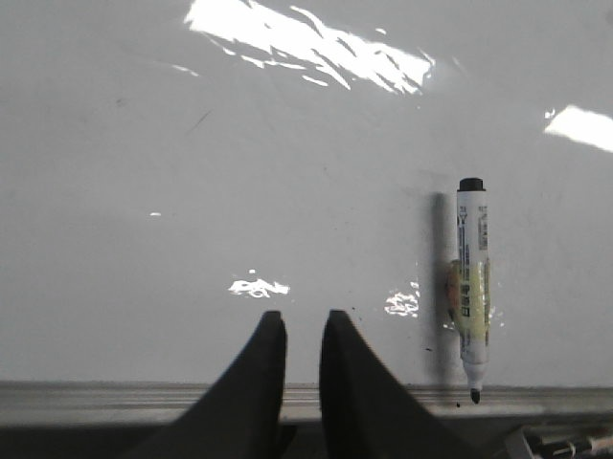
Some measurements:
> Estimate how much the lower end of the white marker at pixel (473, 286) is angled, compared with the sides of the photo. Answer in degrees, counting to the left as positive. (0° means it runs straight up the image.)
-1
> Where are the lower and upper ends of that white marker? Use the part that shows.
(475, 403) and (471, 178)
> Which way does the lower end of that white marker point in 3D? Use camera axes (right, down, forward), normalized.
(0.01, 1.00, 0.02)
